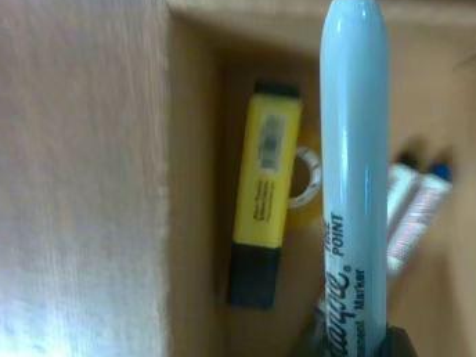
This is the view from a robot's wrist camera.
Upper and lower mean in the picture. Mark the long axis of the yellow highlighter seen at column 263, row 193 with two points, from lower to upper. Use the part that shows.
column 249, row 306 and column 278, row 82
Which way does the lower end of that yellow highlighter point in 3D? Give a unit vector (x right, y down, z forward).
[-0.12, 0.98, 0.13]
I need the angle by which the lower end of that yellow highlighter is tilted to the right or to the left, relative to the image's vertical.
7° left
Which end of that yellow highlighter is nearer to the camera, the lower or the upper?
Upper
